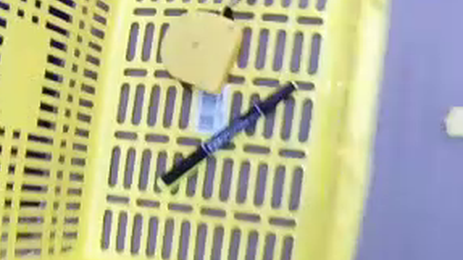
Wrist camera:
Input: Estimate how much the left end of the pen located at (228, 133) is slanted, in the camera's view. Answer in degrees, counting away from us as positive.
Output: 7
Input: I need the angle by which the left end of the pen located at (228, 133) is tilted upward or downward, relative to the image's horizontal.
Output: downward by 36 degrees
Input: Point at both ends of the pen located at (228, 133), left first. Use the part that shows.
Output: (161, 183) and (295, 84)
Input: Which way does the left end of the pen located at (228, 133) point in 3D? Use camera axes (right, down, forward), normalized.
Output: (-0.80, 0.59, 0.10)
